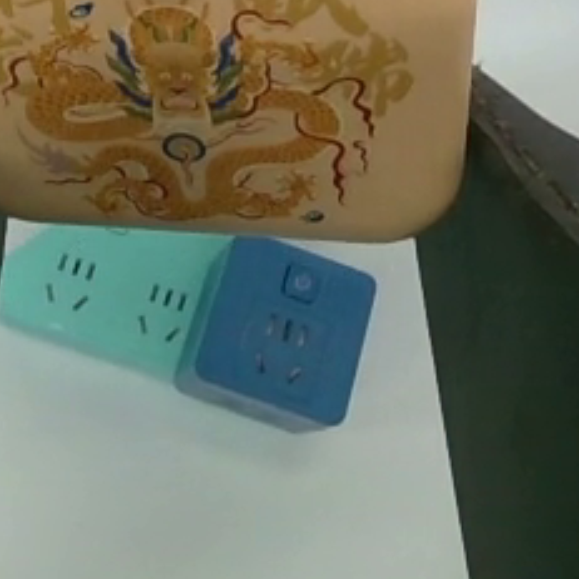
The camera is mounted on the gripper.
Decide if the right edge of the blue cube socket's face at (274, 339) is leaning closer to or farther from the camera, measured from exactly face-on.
farther

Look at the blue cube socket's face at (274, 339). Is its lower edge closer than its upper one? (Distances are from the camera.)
yes

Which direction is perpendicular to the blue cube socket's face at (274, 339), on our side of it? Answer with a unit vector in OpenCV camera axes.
(0.18, -0.26, -0.95)

